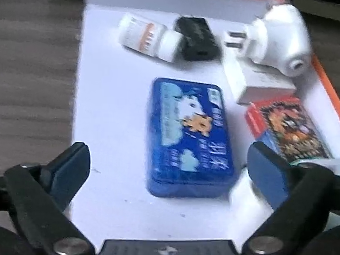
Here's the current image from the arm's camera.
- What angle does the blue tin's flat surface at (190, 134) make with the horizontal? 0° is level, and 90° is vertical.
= 1°
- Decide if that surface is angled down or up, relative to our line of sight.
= up
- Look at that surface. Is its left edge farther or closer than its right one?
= closer
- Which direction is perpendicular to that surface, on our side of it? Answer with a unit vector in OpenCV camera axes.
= [0.23, -0.56, -0.80]
